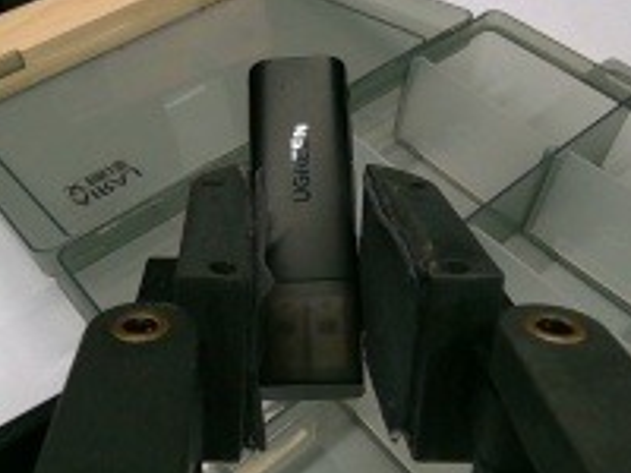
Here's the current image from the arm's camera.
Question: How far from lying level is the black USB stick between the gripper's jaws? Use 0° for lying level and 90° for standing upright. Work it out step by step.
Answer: Ends: upper [291, 59]; lower [319, 397]
Axis, lower to upper (right, down, forward): x=-0.08, y=-0.94, z=0.33
Up: x=0.06, y=-0.63, z=-0.78
Result: 19 degrees.

